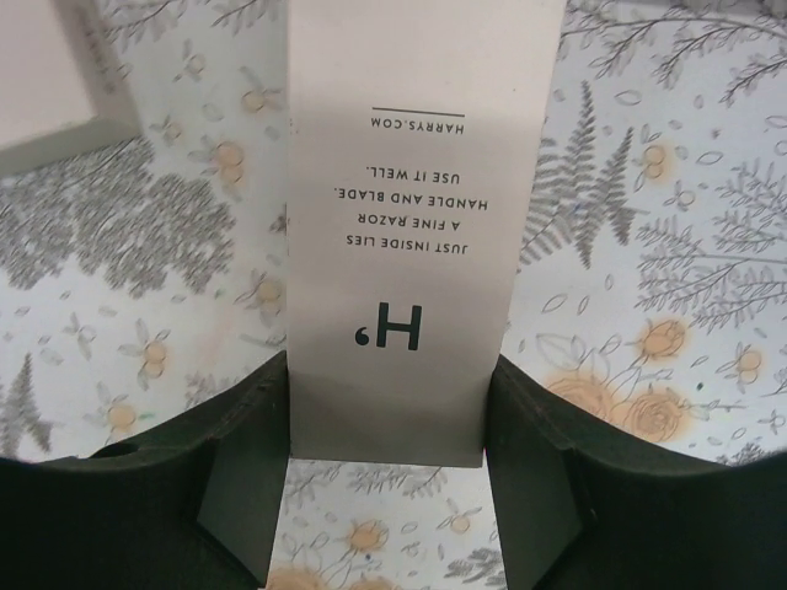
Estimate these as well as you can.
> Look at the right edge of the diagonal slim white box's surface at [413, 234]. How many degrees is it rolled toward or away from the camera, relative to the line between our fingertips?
toward by 1 deg
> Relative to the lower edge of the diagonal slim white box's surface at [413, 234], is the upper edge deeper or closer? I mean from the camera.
closer
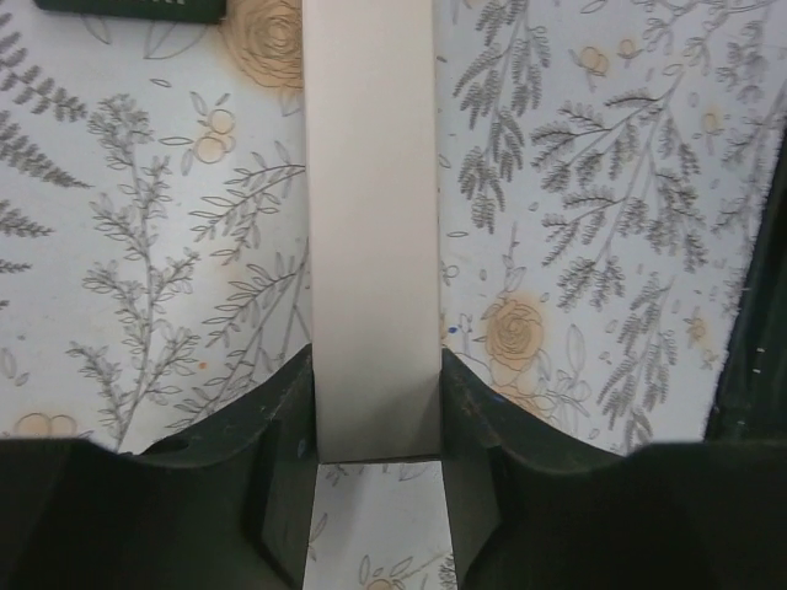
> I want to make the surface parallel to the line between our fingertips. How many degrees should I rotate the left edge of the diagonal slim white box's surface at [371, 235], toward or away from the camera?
turn it away from the camera by 5 deg
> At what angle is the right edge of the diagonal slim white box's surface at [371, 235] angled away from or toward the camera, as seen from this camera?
away by 3 deg
